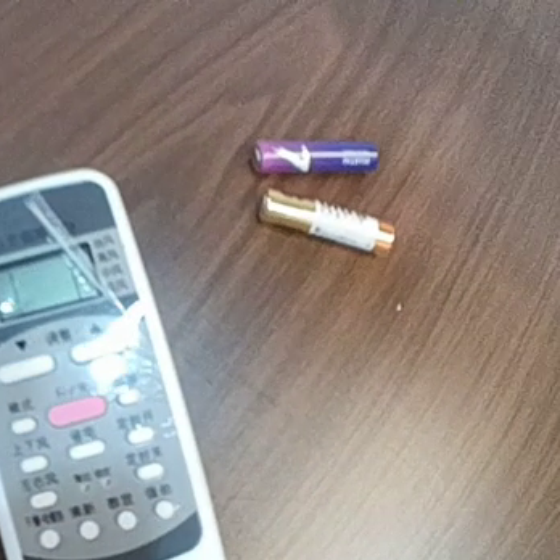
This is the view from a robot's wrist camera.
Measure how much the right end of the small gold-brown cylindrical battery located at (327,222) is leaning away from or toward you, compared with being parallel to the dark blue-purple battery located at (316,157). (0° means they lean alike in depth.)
11° toward
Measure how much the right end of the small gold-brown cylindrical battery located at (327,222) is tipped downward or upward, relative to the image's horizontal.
16° down
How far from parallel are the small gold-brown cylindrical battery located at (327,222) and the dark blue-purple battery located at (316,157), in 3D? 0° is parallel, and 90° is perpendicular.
19°
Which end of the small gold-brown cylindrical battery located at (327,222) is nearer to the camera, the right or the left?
Left
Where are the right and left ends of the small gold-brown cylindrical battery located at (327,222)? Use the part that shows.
(394,243) and (260,203)
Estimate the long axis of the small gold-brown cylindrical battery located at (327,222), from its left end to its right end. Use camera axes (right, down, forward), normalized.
x=0.95, y=0.23, z=0.23
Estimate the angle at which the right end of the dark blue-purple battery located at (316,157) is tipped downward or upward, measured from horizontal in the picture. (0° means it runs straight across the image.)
1° down
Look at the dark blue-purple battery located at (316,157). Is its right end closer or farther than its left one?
Farther
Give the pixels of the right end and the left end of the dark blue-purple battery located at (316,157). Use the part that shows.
(379,159) and (253,156)
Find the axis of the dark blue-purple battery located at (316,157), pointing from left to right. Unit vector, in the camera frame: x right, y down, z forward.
x=0.92, y=-0.07, z=0.37
